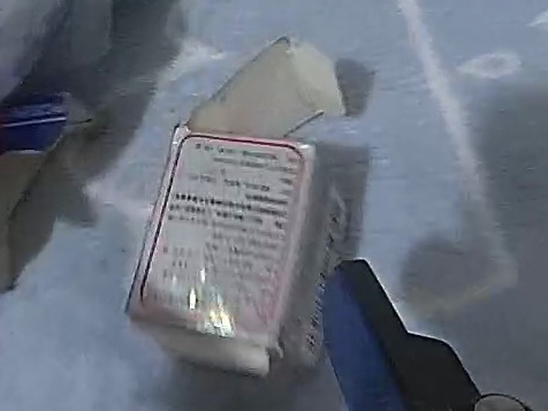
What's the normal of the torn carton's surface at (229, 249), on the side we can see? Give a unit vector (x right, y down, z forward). (-0.13, -0.29, -0.95)
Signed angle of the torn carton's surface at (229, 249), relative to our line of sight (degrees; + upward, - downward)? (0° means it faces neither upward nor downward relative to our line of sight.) 14
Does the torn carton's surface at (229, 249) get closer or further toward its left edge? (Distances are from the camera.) further
